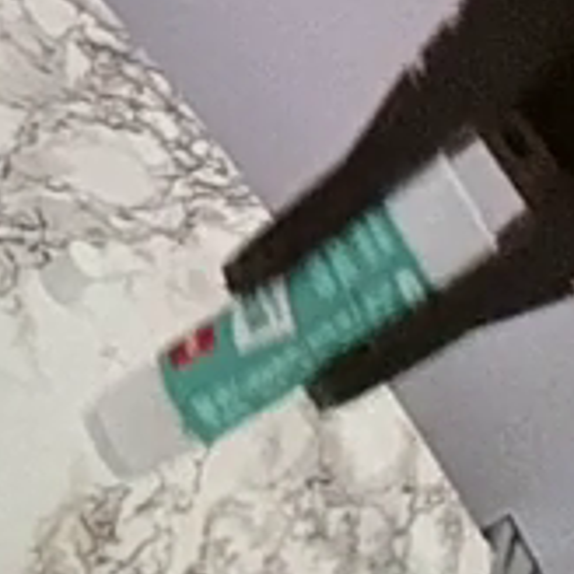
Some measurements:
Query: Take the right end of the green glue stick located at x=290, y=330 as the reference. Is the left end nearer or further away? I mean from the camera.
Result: further away
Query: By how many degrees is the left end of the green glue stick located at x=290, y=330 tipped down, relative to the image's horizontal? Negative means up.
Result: 35
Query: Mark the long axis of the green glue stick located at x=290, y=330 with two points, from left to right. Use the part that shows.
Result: x=102, y=452 and x=471, y=195
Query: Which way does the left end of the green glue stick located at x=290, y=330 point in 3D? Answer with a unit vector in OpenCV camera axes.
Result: x=-0.83, y=0.55, z=0.12
